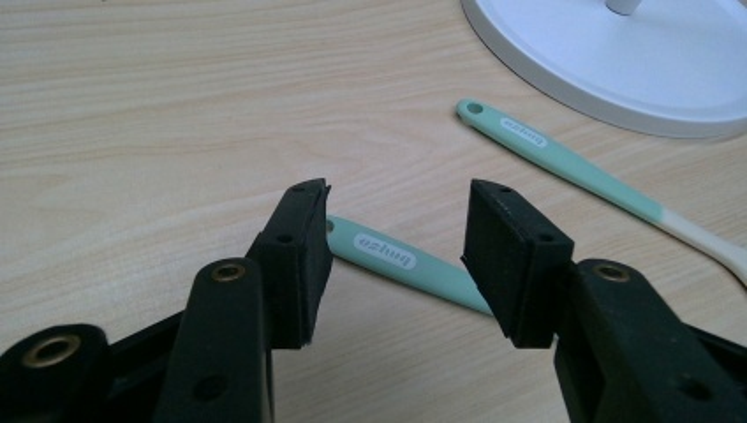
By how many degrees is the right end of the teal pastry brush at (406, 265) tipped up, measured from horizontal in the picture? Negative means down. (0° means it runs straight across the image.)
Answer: -25
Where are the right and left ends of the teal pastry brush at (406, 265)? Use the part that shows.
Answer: (495, 306) and (322, 226)
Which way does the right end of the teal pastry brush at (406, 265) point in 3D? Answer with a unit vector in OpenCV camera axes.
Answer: (0.91, 0.41, -0.08)
